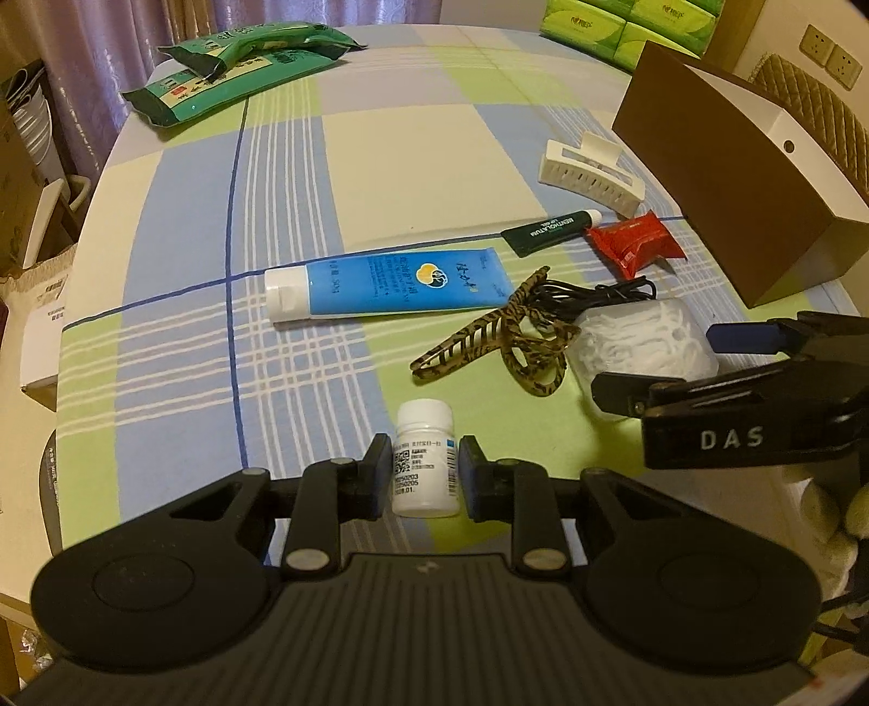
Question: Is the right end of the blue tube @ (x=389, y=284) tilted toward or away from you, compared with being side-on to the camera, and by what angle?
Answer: away from me by 22°

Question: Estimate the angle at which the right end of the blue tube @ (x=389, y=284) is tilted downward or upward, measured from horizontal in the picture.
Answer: upward by 4°

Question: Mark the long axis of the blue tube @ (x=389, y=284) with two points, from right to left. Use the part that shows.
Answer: (x=512, y=277) and (x=265, y=295)

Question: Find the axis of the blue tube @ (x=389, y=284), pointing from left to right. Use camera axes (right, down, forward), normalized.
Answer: [0.89, -0.13, 0.43]

